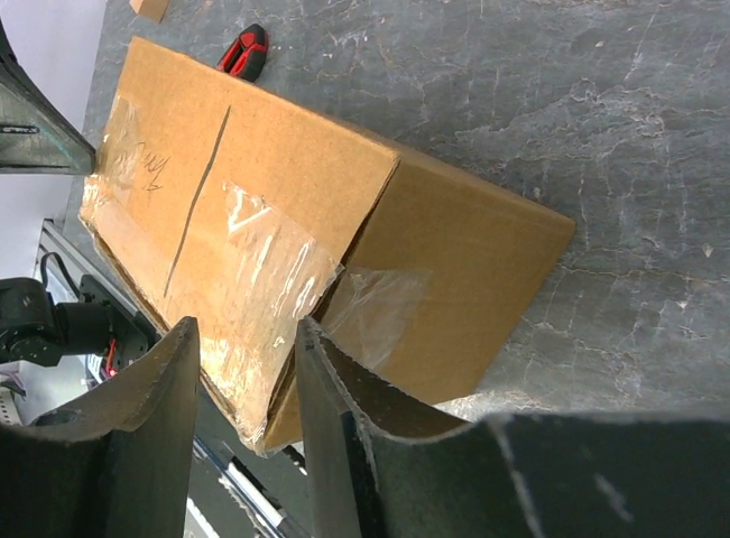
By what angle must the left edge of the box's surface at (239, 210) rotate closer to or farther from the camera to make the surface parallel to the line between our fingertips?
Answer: turn it closer to the camera by 48 deg
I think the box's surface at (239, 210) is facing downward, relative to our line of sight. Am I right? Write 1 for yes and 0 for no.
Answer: 0
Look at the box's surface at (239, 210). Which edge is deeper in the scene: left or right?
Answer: left
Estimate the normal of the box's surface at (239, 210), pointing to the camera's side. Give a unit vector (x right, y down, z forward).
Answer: (-0.58, -0.07, -0.81)
